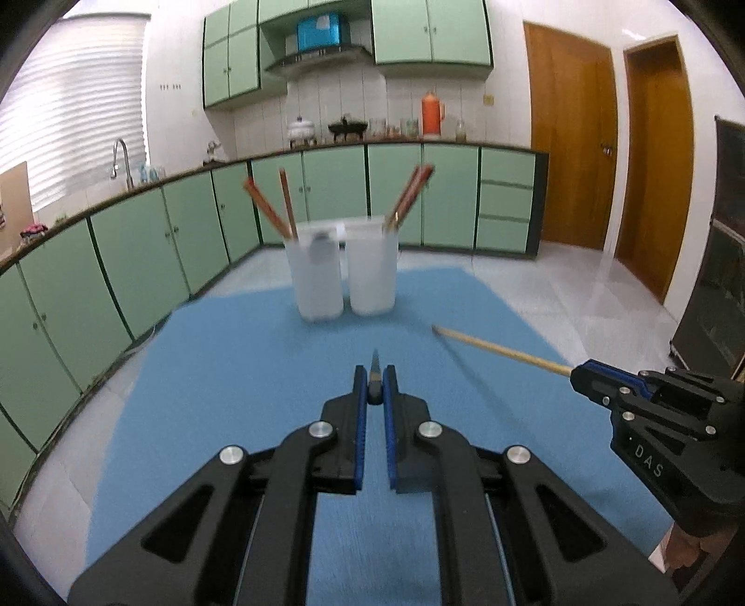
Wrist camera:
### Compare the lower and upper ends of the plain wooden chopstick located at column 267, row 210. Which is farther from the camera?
The lower end

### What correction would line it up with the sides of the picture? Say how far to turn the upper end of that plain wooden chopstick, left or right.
Turn it right by 38°

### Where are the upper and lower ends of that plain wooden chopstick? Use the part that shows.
column 244, row 180 and column 290, row 239

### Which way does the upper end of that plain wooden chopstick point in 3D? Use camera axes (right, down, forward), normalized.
[-0.34, -0.52, -0.78]

